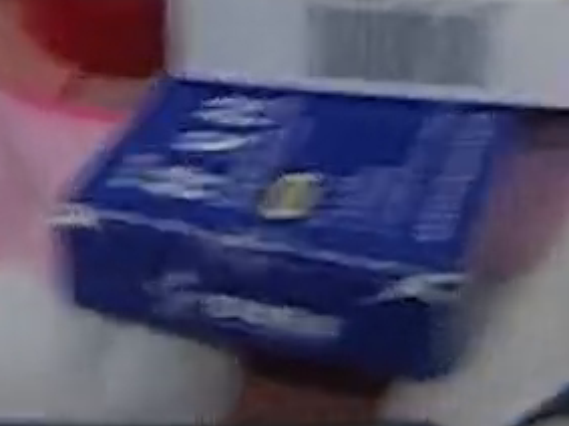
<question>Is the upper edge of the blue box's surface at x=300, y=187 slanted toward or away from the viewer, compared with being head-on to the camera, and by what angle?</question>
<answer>54 degrees away</answer>
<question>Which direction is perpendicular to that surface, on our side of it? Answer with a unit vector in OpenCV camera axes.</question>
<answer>[0.00, -0.80, -0.60]</answer>
